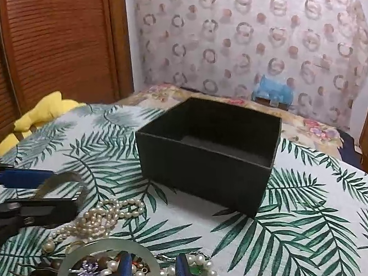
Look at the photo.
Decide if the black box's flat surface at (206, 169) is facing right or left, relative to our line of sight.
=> Left
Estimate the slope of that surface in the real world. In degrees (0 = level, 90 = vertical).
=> 89 deg
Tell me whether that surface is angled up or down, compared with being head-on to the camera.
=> Down
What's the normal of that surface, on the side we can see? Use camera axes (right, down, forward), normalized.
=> x=-0.45, y=0.44, z=-0.78
